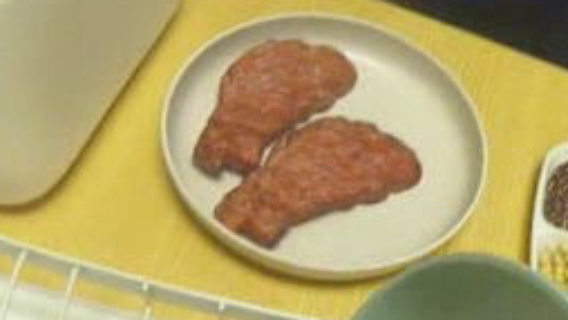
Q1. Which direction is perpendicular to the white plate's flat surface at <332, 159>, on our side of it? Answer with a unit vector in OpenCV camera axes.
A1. (0.17, -0.57, -0.80)

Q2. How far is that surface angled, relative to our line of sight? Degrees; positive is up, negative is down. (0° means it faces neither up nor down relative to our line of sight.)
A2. 36

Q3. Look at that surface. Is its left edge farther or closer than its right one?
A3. closer

